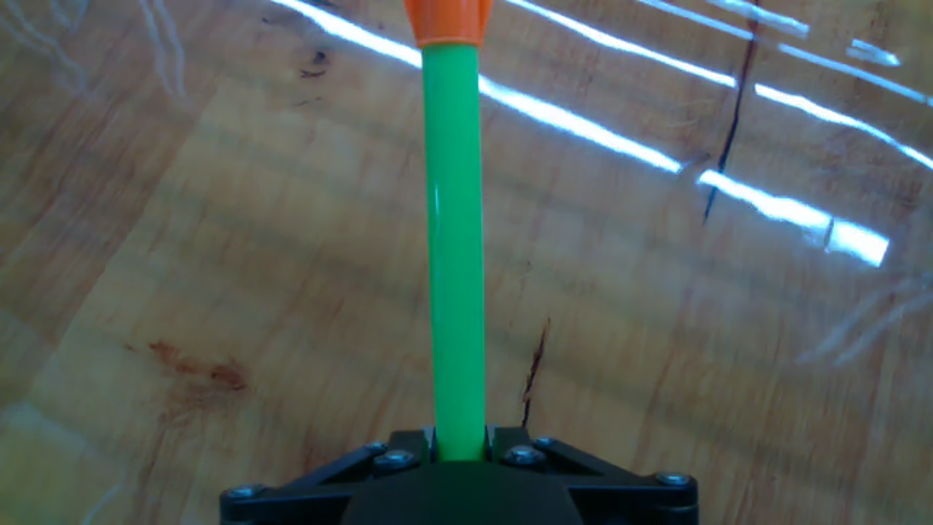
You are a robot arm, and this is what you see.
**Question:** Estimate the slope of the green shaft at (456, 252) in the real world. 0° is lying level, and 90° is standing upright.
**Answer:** 22 degrees.

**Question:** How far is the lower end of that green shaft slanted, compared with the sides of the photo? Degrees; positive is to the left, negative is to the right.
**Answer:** -1

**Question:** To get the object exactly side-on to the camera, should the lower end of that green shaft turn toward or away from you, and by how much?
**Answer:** Turn it 5 degrees toward me.

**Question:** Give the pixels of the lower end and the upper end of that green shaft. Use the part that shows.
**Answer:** (460, 460) and (451, 44)

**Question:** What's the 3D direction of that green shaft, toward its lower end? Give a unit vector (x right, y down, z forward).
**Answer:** x=0.02, y=1.00, z=0.09

